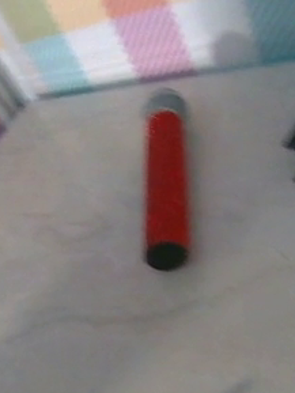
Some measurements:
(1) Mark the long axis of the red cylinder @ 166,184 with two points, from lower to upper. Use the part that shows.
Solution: 168,270 and 164,91
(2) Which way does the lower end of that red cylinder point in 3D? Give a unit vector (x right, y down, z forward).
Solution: (0.00, 0.68, -0.74)
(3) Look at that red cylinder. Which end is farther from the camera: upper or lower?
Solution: The upper end
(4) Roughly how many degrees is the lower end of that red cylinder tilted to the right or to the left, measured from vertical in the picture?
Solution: 1 degree to the right
